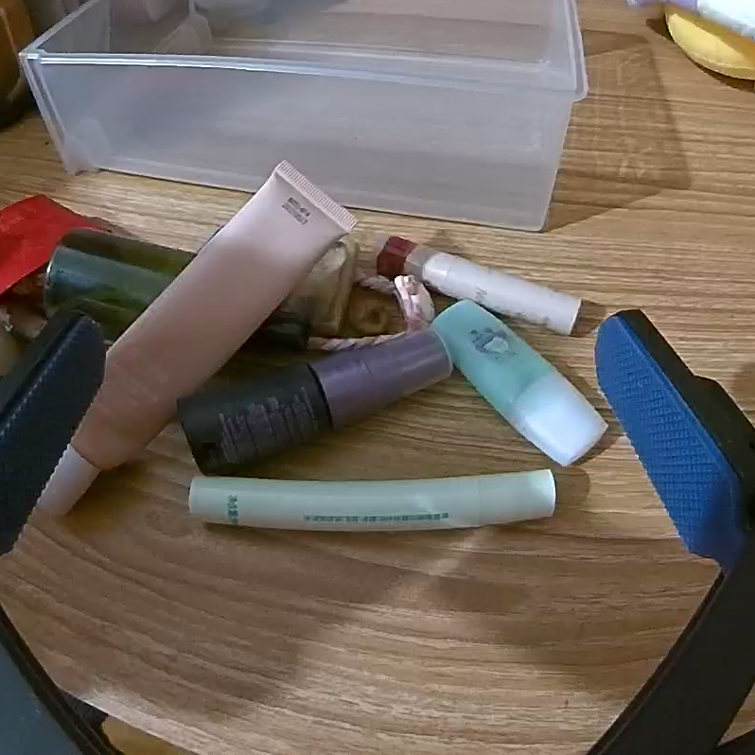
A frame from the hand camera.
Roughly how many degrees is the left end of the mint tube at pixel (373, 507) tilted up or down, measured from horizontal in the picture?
1° down
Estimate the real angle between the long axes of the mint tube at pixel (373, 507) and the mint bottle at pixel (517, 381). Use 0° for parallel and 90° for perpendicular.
54°
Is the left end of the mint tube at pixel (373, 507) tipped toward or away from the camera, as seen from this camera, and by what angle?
3° away from the camera
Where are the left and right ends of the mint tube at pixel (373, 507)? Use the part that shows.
(189, 498) and (557, 492)
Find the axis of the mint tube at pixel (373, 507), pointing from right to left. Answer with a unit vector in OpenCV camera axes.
x=-1.00, y=0.03, z=0.04
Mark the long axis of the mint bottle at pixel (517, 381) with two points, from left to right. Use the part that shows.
(441, 312) and (592, 449)
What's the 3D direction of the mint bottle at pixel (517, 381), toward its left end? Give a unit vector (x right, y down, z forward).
x=-0.59, y=-0.68, z=0.44
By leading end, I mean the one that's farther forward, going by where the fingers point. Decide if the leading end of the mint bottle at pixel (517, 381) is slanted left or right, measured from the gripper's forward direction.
left
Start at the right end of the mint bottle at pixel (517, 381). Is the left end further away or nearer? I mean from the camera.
further away
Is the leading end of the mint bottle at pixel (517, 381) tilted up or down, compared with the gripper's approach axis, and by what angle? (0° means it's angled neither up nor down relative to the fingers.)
18° up
